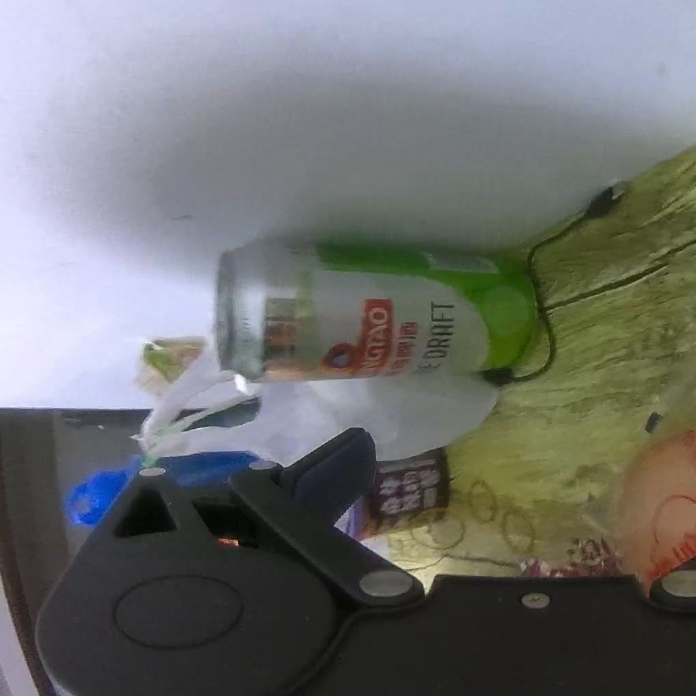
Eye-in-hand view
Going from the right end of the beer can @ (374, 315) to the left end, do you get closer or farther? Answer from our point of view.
Closer

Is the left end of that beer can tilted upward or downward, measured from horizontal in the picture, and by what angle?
Upward by 1°

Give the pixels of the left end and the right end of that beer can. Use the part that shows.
(214, 311) and (537, 318)

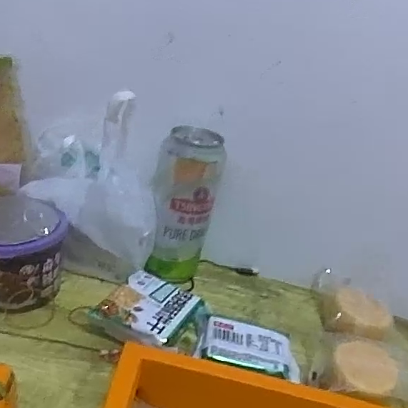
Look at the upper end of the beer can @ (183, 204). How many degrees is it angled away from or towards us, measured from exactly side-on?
Towards us by 24°

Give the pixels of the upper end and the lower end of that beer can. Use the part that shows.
(198, 127) and (169, 282)

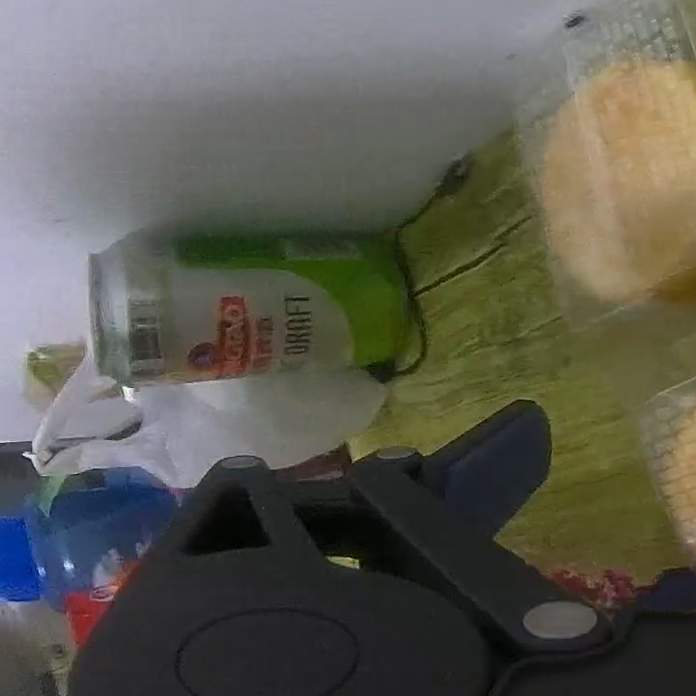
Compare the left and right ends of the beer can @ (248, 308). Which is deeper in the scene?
The right end

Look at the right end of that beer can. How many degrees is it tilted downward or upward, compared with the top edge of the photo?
Upward by 1°

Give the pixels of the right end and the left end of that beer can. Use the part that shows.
(410, 303) and (90, 310)

